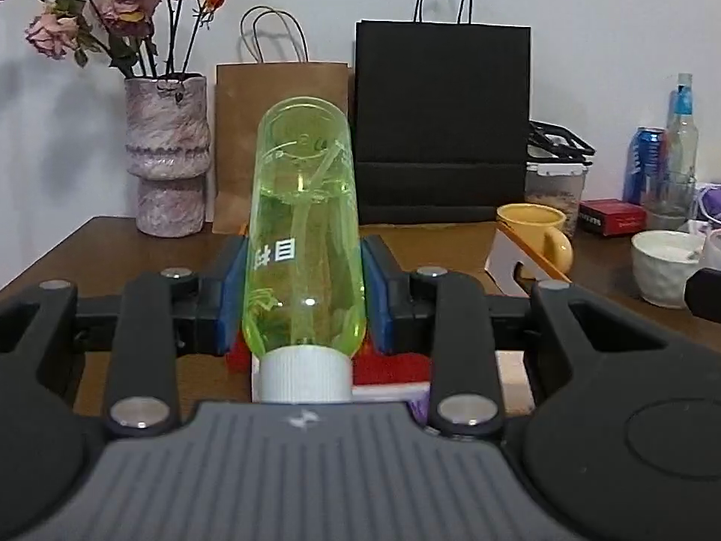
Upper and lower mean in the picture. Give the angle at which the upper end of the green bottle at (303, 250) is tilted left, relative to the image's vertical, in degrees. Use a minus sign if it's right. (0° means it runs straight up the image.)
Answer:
0
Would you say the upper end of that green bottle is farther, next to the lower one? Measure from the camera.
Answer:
Yes
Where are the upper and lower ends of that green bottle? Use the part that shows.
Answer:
(304, 96) and (301, 402)
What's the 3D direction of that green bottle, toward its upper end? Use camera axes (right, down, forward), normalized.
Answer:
x=-0.06, y=-0.83, z=0.56
